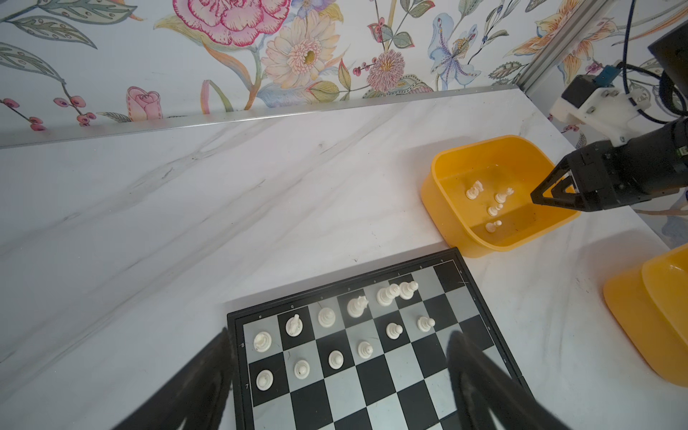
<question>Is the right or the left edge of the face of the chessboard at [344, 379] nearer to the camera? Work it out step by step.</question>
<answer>Normal (right, down, forward): (0.19, -0.48, -0.86)
Result: The left edge</answer>
